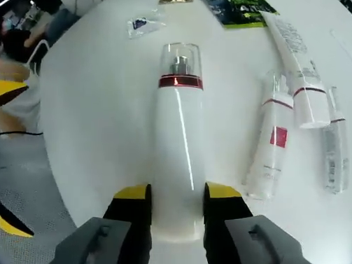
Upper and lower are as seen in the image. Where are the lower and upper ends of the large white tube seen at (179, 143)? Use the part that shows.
(176, 241) and (181, 43)

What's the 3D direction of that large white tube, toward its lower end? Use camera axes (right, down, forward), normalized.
[-0.03, 0.98, -0.19]

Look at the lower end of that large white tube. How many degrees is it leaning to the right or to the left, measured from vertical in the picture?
1 degree left.

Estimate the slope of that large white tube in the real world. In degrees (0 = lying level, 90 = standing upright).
1 degree.

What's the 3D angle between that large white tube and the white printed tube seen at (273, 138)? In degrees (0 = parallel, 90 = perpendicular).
17 degrees.

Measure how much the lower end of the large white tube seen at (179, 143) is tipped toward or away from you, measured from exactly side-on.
10 degrees toward.

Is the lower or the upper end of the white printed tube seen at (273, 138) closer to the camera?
Lower.

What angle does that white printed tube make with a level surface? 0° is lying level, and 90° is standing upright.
1 degree.

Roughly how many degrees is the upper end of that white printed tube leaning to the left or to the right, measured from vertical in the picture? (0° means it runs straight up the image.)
10 degrees right.

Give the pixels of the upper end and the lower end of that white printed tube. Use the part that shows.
(278, 75) and (257, 199)

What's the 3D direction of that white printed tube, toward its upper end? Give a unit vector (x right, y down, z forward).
[0.31, -0.94, 0.12]

